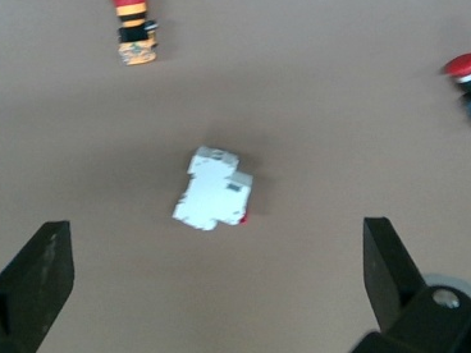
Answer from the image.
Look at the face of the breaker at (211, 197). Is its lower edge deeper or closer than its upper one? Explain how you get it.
Normal (right, down, forward): [-0.10, 0.33, -0.94]
Result: deeper
